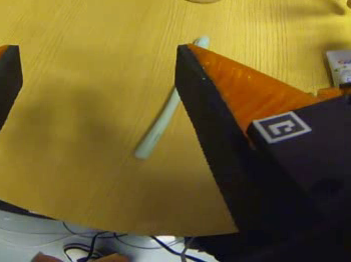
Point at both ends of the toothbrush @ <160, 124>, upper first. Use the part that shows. <180, 88> and <137, 159>
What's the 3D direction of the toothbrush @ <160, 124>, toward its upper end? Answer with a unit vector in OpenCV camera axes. x=0.37, y=-0.89, z=0.27
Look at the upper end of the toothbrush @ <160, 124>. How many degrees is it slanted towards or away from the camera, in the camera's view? Away from the camera by 16°.
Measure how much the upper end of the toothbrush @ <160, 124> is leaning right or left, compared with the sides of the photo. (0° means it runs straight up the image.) Right by 31°.
